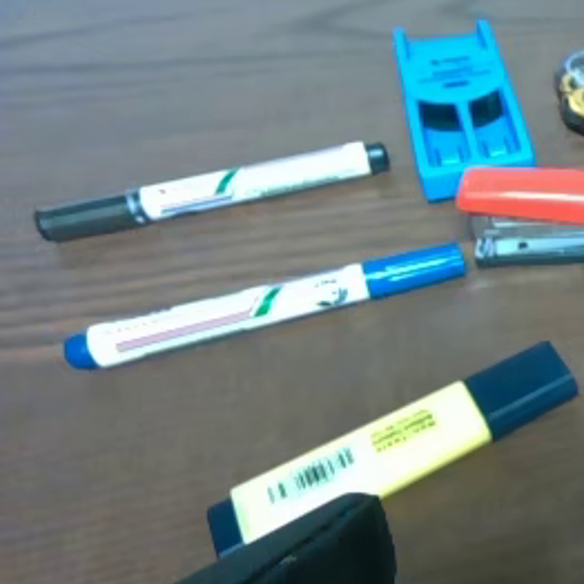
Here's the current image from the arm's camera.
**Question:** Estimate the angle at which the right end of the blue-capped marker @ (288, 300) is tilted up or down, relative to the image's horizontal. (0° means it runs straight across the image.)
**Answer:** 14° up

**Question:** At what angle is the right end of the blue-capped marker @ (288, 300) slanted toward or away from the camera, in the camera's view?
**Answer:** 12° toward the camera

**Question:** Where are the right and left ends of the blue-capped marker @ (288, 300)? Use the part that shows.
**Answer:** (463, 258) and (64, 354)

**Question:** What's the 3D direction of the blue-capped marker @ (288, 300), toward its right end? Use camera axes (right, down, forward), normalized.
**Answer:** x=0.95, y=-0.26, z=-0.19

